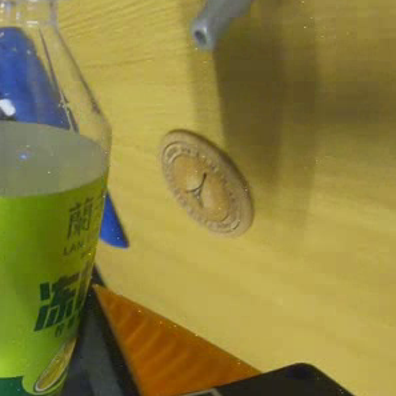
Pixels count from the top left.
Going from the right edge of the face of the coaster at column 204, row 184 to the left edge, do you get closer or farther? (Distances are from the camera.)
Farther.
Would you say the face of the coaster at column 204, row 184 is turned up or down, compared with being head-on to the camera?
Down.
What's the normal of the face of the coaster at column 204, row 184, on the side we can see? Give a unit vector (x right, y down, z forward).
(-0.68, 0.57, -0.46)
